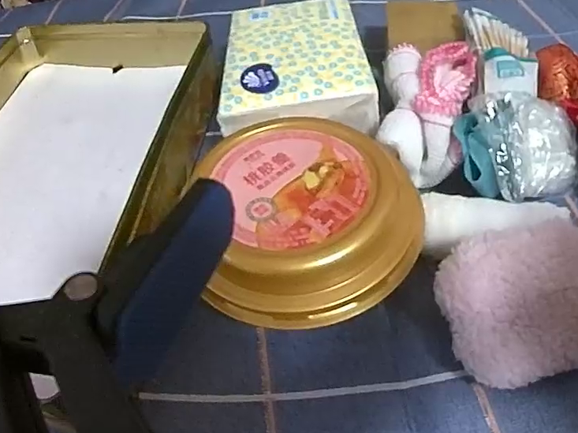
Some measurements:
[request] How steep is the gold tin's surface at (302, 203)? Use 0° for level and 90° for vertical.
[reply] 1 degree
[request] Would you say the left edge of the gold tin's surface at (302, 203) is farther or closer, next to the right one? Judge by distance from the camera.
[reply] Farther
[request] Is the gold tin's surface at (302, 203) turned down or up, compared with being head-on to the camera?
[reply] Up
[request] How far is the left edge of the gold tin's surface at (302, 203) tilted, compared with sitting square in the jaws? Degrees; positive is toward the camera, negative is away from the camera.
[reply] 2
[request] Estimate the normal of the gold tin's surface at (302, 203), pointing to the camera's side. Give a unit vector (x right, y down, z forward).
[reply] x=-0.14, y=-0.64, z=-0.75
